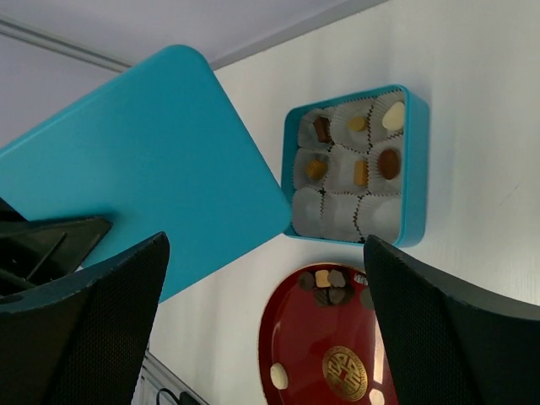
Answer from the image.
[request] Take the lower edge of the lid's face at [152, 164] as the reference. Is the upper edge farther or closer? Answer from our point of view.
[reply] Closer.
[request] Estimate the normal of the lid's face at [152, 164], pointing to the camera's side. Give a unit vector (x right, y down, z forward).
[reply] [0.23, 0.40, -0.89]
